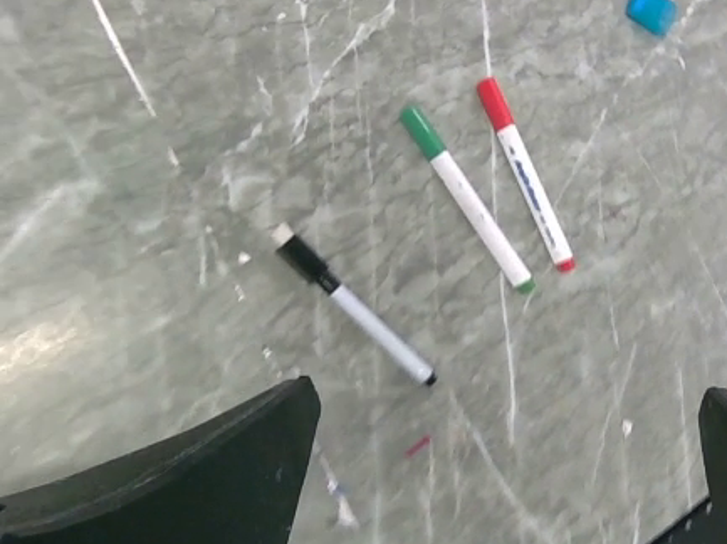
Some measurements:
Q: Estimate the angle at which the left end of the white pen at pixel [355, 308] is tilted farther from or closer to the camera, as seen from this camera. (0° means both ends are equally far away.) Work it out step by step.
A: Ends: left [274, 230]; right [433, 382]
Axis, right to left (right, down, forward): (-0.70, -0.71, -0.10)
Result: 8° closer to the camera
